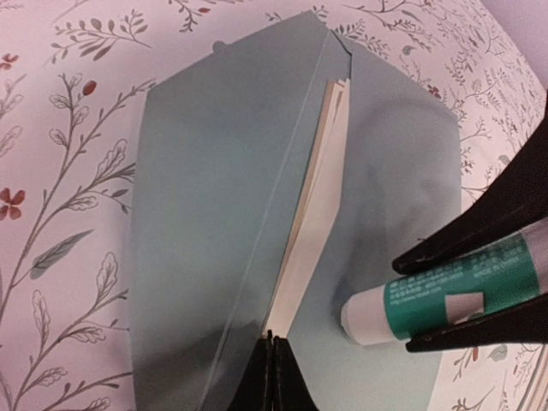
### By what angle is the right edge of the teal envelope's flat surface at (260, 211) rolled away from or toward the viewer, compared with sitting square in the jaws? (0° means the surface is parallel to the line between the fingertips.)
away by 20°

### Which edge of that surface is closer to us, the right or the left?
left

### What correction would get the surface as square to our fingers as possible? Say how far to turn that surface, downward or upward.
turn it down by 41°

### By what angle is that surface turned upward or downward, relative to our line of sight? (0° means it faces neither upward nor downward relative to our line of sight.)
up by 14°

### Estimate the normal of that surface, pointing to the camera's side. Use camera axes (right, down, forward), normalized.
(0.35, -0.25, -0.90)

